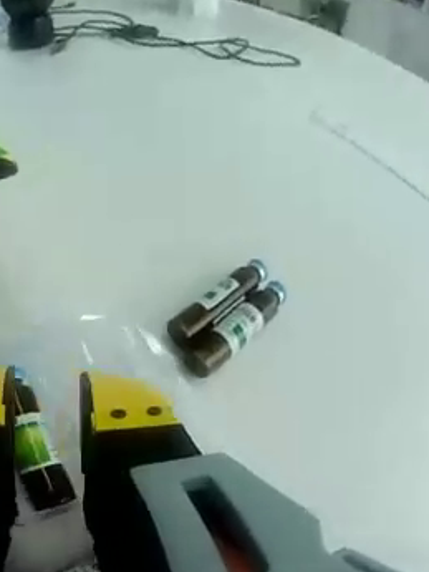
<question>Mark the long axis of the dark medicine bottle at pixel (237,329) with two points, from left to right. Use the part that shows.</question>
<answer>(189,369) and (282,285)</answer>
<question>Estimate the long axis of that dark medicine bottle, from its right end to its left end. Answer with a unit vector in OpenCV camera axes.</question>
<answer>x=-0.68, y=0.52, z=-0.52</answer>
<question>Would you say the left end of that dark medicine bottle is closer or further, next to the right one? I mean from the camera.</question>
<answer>closer</answer>
